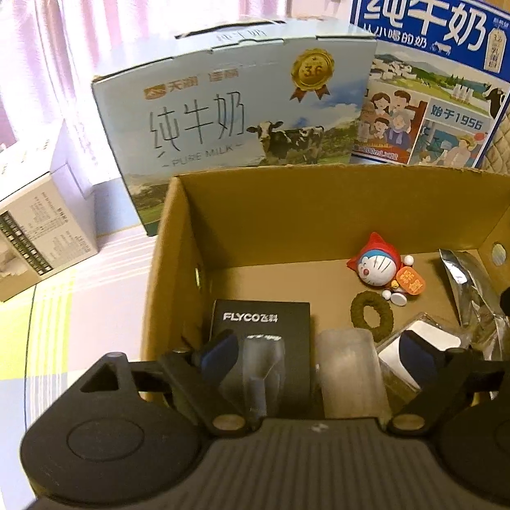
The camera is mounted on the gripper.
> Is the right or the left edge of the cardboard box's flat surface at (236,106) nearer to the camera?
Left.
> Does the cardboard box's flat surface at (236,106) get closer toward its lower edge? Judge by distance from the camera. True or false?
False.
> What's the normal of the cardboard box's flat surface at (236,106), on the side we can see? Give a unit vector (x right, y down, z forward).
[0.35, 0.75, -0.57]
